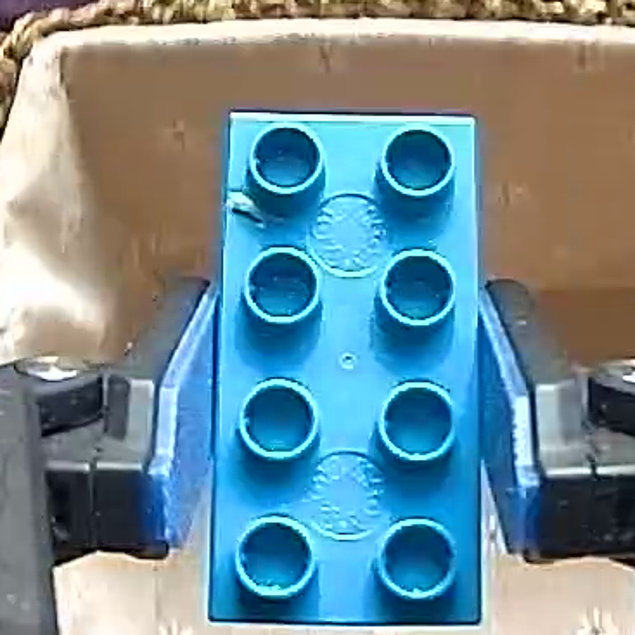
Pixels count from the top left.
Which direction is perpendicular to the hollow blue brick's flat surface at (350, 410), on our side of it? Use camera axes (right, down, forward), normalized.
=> [-0.09, -0.29, -0.95]
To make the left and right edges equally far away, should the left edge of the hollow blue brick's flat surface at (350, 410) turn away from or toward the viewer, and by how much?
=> turn it 4° toward the viewer
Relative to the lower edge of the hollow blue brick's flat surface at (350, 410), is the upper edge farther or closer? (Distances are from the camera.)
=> farther
